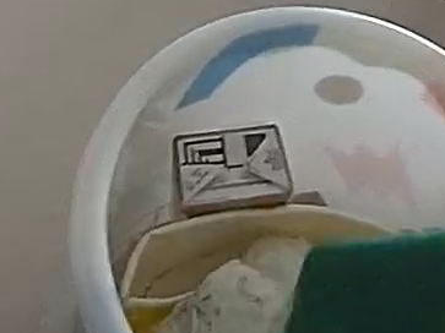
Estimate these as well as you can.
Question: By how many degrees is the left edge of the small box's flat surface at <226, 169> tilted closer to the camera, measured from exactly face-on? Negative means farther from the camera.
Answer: 5

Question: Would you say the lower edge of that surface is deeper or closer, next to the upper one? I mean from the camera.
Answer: Closer

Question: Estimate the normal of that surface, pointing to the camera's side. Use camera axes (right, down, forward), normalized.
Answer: [0.09, -0.33, -0.94]

